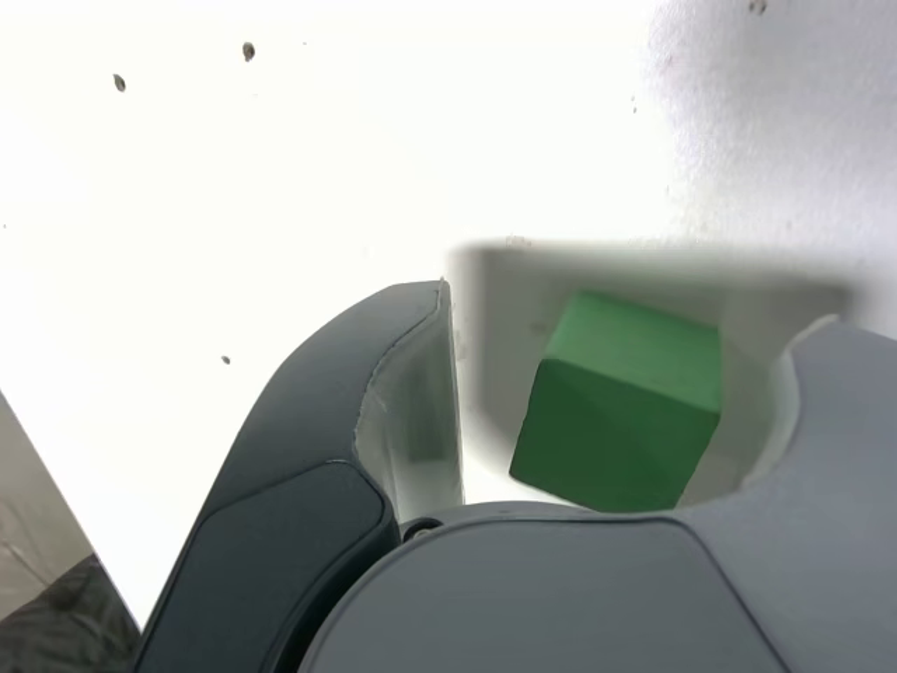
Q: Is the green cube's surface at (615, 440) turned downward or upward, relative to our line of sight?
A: Down.
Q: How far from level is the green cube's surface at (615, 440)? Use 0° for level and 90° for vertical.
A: 3°.
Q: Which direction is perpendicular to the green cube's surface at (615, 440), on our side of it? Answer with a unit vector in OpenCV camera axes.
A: x=-0.37, y=0.41, z=-0.83
